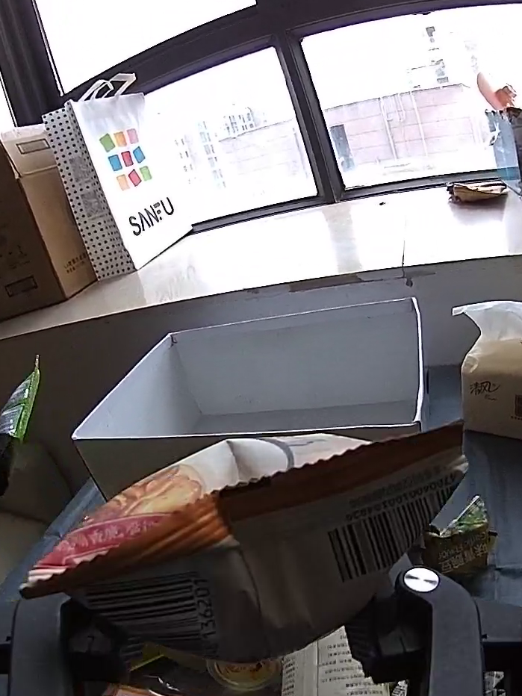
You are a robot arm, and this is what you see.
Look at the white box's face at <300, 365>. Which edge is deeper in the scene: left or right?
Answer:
The left edge.
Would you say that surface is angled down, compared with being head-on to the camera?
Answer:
Yep.
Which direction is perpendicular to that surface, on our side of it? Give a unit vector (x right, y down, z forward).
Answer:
x=-0.31, y=0.38, z=-0.87
